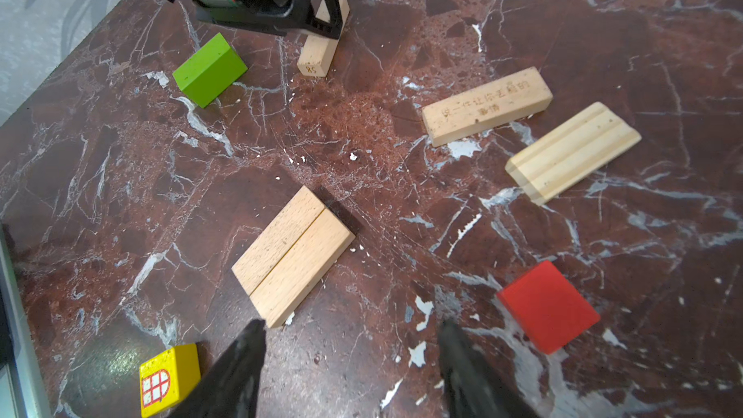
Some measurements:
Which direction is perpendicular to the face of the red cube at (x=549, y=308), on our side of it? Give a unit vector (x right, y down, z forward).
(-0.21, -0.28, -0.94)
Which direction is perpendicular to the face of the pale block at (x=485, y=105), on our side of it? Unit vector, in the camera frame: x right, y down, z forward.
(-0.20, -0.25, -0.95)
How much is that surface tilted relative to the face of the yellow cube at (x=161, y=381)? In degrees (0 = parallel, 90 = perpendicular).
1 degree.
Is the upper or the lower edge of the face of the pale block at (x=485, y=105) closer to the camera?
The lower edge.
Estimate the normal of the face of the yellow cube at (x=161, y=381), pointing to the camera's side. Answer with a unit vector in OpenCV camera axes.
(-0.20, -0.24, -0.95)
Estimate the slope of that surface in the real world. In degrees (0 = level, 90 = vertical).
2 degrees.
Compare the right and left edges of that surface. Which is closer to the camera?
The right edge.
